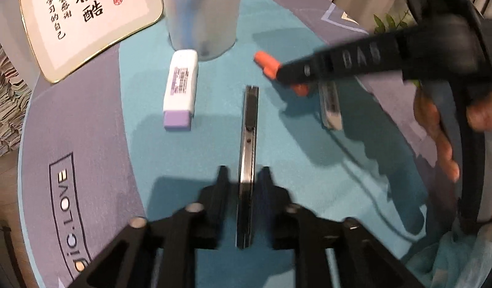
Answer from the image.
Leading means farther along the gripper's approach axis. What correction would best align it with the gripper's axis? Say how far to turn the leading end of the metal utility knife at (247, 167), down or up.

turn it 49° down

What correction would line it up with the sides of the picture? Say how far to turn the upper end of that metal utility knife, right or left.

turn it 3° left

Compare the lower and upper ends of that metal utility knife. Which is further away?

the upper end

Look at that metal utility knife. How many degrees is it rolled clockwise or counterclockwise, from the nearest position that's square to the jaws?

3° clockwise

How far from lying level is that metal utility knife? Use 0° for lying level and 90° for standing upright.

4°

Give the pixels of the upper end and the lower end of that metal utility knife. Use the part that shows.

(251, 85) and (243, 249)

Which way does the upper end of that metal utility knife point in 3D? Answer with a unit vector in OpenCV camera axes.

[0.05, -0.94, 0.34]

